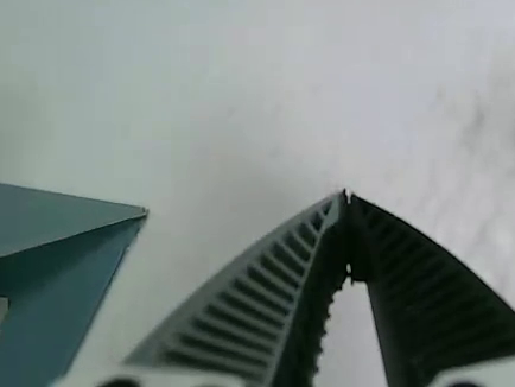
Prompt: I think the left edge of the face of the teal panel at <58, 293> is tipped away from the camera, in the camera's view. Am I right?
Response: Yep.

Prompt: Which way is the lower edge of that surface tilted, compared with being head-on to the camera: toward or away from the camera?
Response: Toward.

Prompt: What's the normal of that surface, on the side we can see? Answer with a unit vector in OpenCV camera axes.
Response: x=-0.33, y=-0.29, z=-0.90

